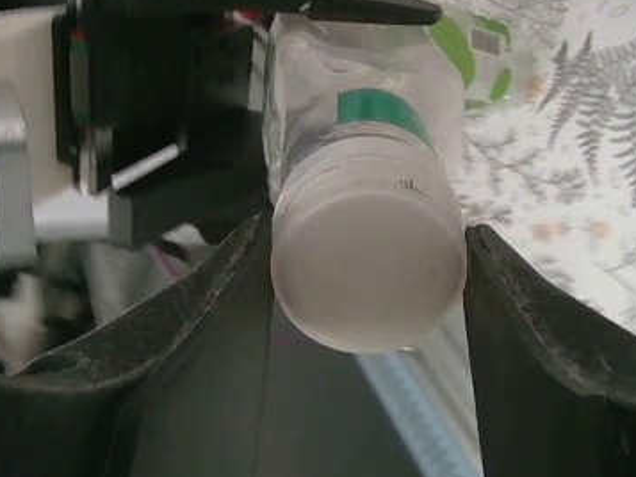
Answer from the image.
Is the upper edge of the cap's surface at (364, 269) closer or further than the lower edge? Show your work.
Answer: Normal (right, down, forward): x=-0.06, y=0.59, z=-0.81
Result: closer
